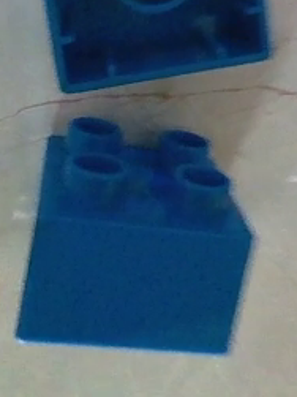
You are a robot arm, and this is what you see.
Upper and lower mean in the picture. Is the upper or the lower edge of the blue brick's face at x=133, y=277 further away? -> the lower edge
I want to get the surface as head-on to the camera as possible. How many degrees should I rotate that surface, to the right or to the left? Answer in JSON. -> {"turn": "left", "degrees": 5}
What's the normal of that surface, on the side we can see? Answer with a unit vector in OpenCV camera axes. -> x=0.09, y=0.41, z=-0.91
